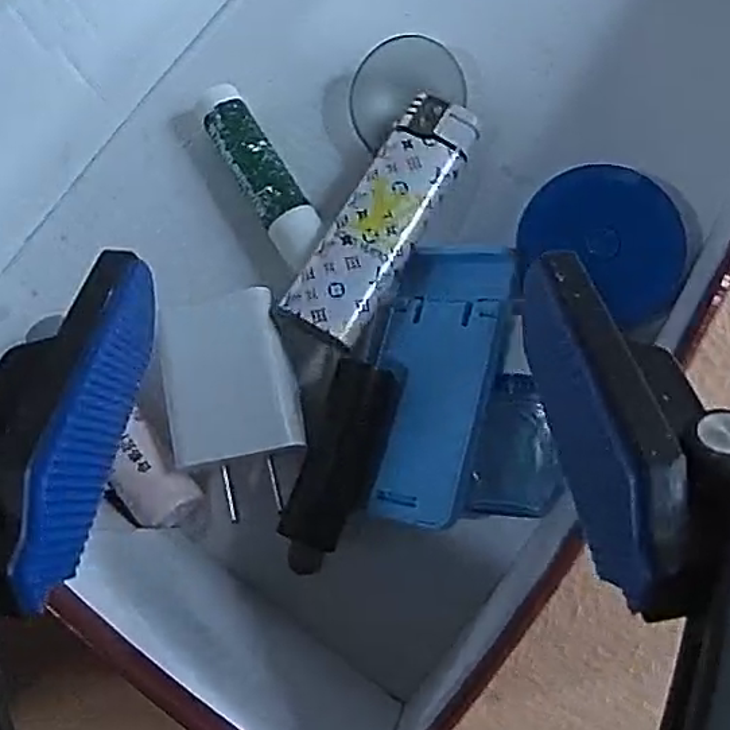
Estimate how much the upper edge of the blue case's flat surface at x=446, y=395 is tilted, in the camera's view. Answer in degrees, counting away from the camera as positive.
16
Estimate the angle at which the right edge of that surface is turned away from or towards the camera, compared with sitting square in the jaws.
36° towards the camera.
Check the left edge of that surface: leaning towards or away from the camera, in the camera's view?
Away from the camera.
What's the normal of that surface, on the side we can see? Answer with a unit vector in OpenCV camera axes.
[-0.56, -0.28, -0.78]
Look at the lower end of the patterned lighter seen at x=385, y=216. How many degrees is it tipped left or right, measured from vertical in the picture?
33° left.
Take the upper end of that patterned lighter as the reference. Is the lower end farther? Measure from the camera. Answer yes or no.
No.
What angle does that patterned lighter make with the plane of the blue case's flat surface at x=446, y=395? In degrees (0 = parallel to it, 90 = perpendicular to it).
13°.
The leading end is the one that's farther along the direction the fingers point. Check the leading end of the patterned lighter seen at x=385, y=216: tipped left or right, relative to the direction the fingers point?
Right.
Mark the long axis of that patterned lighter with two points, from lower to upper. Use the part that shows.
x=312, y=327 and x=456, y=103
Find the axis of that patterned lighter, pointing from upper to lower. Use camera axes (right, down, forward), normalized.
[-0.51, 0.83, -0.22]
